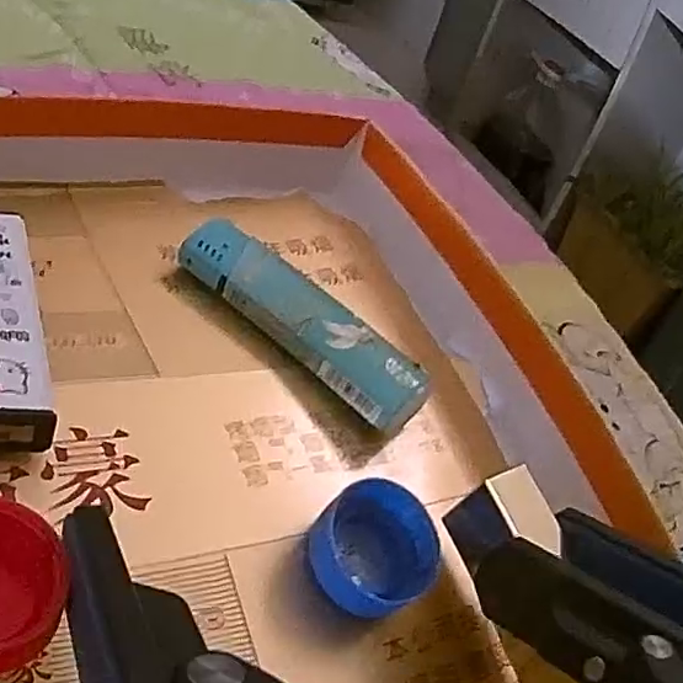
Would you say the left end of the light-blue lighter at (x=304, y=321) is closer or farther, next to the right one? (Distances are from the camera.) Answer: farther
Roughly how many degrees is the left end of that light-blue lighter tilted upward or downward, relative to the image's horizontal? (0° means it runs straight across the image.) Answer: upward by 39°
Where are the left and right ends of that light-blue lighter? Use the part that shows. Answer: (x=190, y=231) and (x=413, y=414)
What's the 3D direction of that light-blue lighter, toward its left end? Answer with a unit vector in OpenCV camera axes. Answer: x=-0.76, y=-0.60, z=0.23
